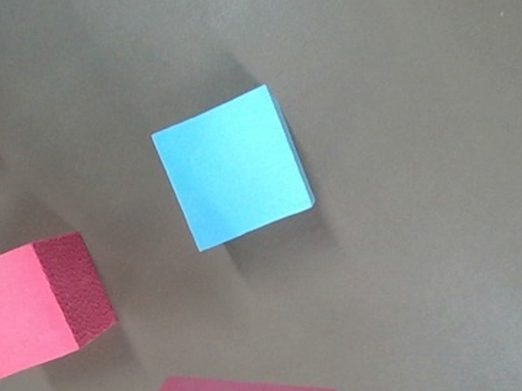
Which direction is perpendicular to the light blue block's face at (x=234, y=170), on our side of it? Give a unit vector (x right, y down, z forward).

(-0.11, 0.04, -0.99)

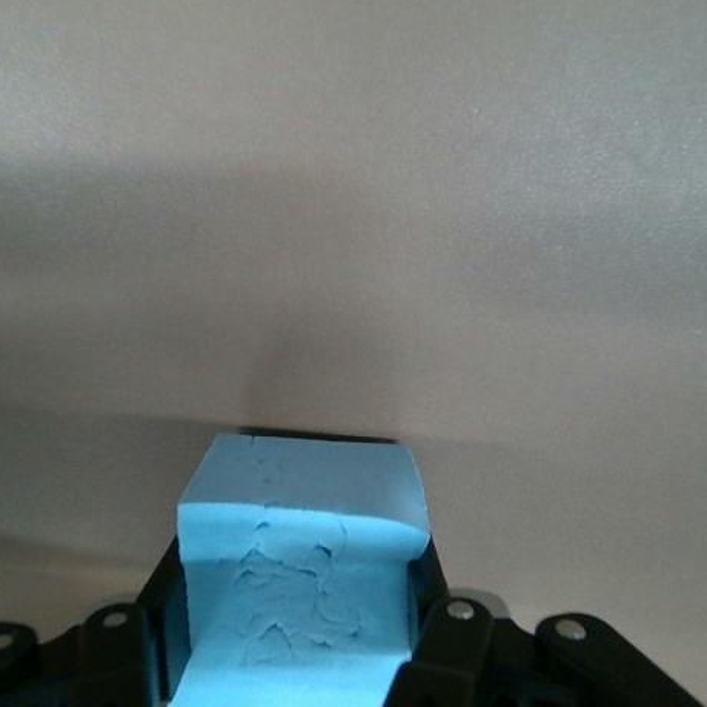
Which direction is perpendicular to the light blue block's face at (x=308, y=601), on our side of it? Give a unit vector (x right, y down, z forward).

(0.03, 0.00, -1.00)

